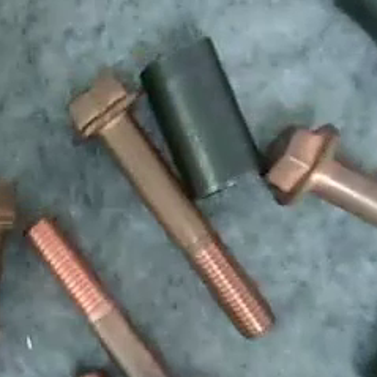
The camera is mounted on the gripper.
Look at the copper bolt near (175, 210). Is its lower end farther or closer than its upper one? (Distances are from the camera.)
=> farther
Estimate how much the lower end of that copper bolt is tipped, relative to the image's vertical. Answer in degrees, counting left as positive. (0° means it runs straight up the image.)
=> -36
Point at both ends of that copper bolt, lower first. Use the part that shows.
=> (264, 333) and (86, 87)
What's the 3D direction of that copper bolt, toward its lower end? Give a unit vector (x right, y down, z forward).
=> (0.58, 0.81, 0.12)
